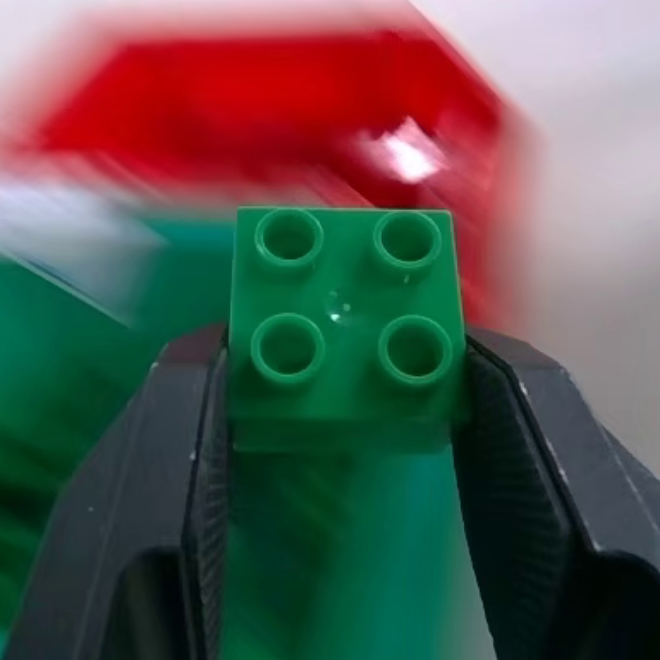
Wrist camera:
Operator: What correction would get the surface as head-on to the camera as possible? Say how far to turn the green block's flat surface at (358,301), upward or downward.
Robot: Turn it 22° downward
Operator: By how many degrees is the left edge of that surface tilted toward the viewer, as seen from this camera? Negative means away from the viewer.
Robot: 0
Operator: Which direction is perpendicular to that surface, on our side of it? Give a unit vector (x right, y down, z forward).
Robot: x=-0.04, y=-0.33, z=-0.94
